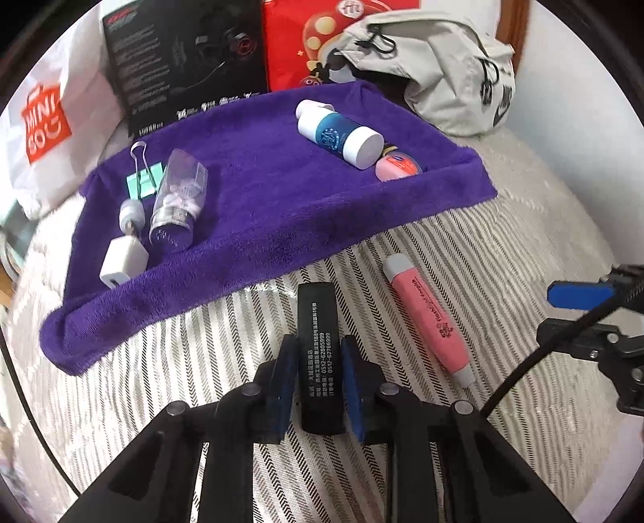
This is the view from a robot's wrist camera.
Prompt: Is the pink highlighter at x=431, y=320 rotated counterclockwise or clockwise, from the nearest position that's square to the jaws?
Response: CCW

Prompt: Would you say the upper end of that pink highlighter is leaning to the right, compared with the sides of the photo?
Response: no

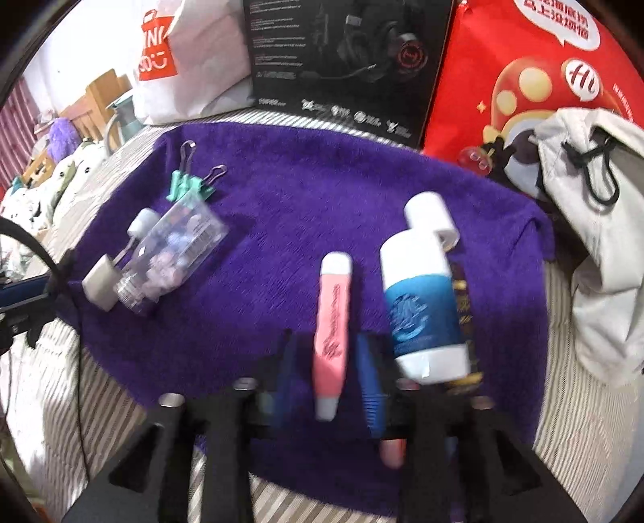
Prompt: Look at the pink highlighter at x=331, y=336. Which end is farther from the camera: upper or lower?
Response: upper

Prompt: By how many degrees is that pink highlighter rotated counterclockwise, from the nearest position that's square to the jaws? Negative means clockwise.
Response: -4

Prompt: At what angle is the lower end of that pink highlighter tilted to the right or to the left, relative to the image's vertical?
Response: left by 3 degrees

